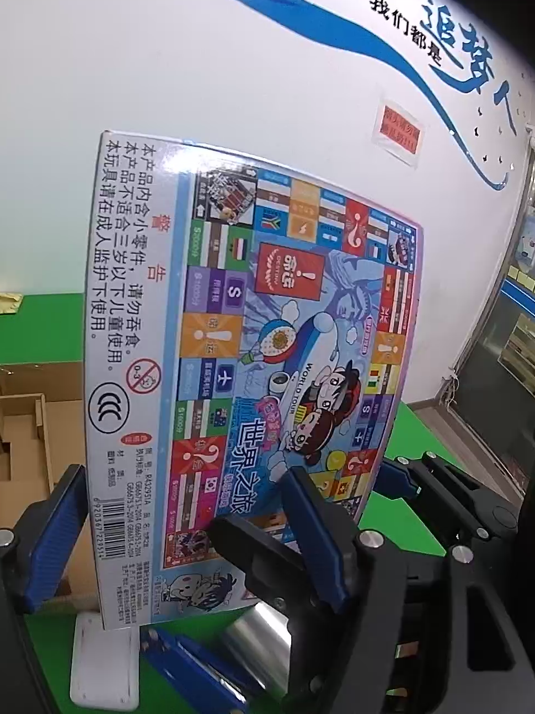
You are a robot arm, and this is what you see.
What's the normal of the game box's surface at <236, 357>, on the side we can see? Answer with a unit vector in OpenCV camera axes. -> [0.50, 0.22, -0.84]
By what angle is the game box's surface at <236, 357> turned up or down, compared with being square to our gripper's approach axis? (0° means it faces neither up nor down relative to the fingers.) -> Down by 1°.
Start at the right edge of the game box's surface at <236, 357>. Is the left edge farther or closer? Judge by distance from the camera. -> Closer.
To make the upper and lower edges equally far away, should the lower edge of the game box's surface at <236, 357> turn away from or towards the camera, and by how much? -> Turn it towards the camera by 14°.
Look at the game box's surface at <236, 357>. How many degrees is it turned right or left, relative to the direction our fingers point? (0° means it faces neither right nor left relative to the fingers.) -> Right by 16°.
